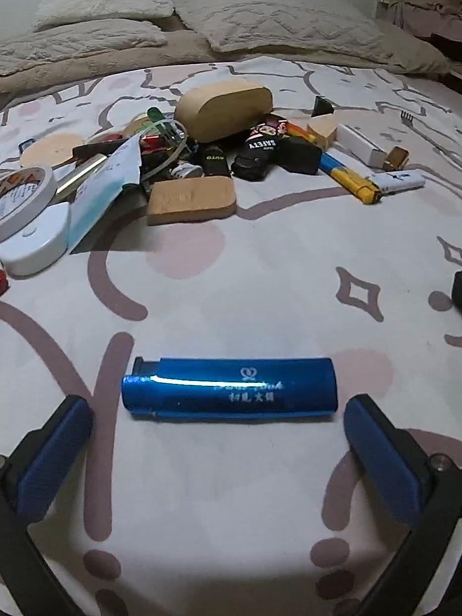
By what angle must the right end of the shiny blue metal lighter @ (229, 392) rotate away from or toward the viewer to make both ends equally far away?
turn it toward the viewer by 1°
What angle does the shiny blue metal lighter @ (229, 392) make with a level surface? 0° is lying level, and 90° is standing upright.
0°
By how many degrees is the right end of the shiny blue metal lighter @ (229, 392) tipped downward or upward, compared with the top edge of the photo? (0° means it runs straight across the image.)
down by 1°
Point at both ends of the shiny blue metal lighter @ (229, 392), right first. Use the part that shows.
(338, 389) and (121, 387)
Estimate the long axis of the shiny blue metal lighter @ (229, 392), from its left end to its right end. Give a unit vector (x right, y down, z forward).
(1.00, 0.01, 0.02)
